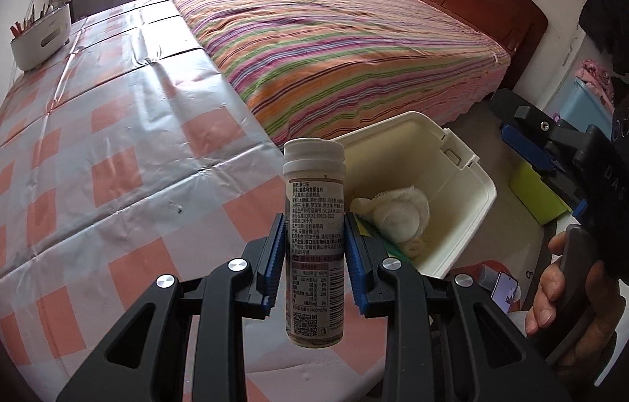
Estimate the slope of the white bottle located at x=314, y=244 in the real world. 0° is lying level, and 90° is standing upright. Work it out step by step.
Ends: lower x=316, y=348; upper x=312, y=138
Axis, upper to lower (right, down, forward): [0.02, 0.98, -0.19]
Up: [0.19, -0.50, -0.85]
Result: 19 deg.
